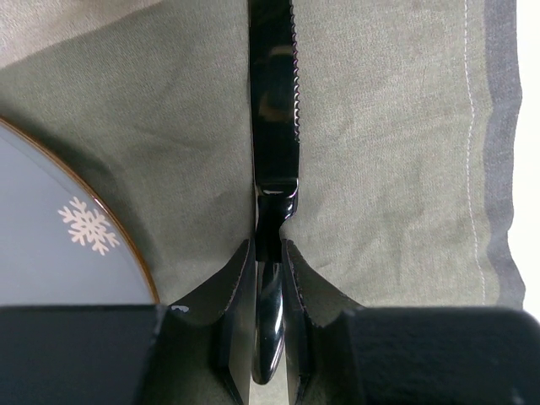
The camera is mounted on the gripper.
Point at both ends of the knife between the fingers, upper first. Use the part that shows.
(274, 0) and (268, 384)
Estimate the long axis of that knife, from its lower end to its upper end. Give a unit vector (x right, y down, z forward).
(0.01, -0.97, -0.25)
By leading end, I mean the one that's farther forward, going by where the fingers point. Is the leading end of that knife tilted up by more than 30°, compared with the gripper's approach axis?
yes
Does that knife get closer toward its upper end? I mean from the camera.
yes
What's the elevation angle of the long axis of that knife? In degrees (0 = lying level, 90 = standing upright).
4°
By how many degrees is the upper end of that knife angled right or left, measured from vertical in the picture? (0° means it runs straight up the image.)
1° right
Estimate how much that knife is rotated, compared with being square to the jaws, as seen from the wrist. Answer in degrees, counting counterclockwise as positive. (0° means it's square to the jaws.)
-1
